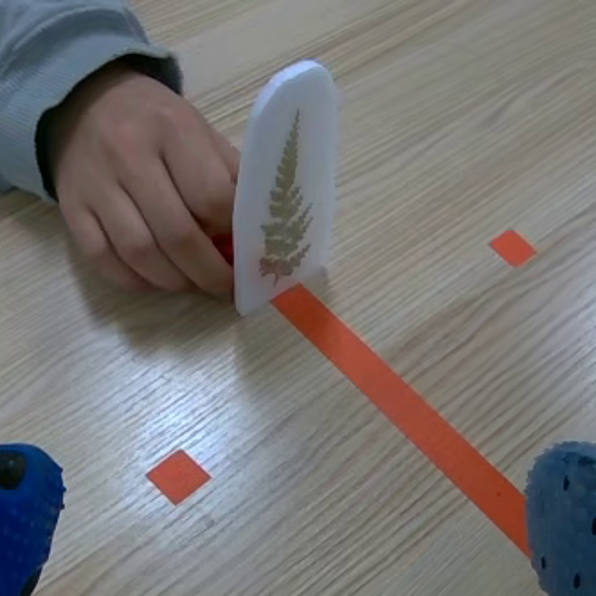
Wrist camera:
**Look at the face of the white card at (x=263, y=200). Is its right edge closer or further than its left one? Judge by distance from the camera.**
Further

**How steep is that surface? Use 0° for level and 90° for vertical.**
85°

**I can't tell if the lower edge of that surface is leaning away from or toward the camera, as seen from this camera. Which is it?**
Away

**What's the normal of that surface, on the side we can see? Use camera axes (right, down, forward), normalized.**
x=0.65, y=0.58, z=-0.49

